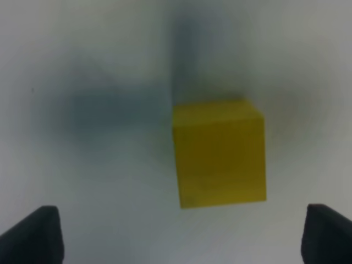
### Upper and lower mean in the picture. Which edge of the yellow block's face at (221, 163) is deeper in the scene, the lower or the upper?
lower

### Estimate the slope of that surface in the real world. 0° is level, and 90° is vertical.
2°

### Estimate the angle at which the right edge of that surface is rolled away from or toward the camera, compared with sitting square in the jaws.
1° toward

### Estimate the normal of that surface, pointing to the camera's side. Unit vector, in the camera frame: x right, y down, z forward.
[-0.03, 0.28, -0.96]

